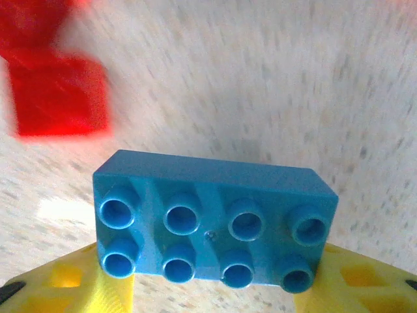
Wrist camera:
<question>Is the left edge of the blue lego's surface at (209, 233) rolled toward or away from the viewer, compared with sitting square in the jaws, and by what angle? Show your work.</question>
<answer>Normal (right, down, forward): [-0.03, 0.34, -0.94]
Line between the fingertips: [1.00, -0.01, -0.01]
Result: away by 1°</answer>
